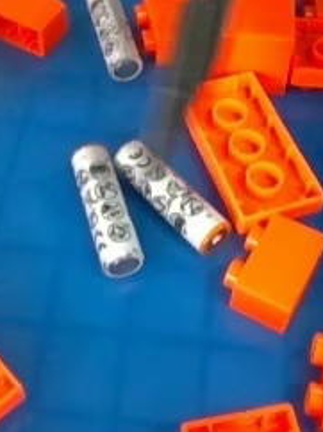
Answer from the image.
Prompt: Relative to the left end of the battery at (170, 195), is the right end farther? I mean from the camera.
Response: Nope.

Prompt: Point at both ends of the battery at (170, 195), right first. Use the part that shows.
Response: (219, 242) and (121, 148)

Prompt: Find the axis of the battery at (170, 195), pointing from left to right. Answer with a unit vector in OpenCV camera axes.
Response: x=0.65, y=0.64, z=-0.41

